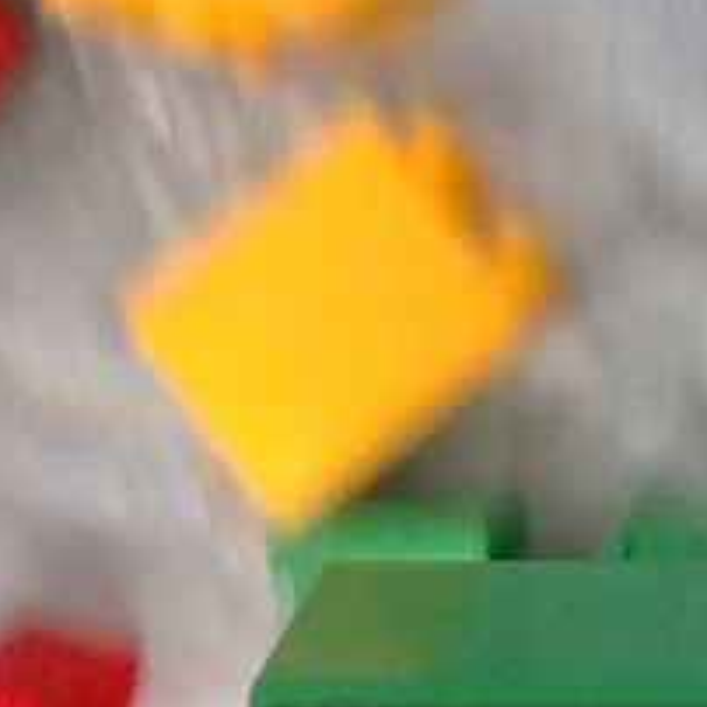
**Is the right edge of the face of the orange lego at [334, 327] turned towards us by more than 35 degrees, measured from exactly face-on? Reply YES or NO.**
NO

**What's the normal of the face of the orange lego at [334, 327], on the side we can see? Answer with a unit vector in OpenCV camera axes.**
x=-0.26, y=0.04, z=-0.96

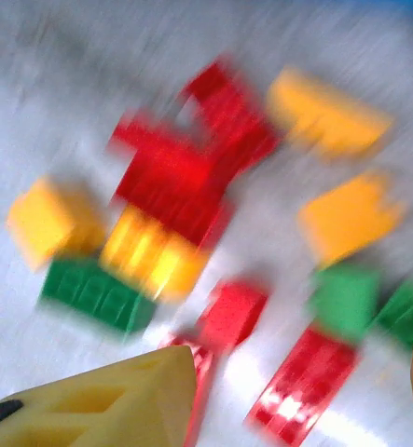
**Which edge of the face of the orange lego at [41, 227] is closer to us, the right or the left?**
the right edge

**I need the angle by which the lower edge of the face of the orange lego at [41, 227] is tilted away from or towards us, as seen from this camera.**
towards us by 5 degrees

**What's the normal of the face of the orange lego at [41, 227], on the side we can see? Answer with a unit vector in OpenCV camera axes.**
x=-0.42, y=-0.06, z=-0.90

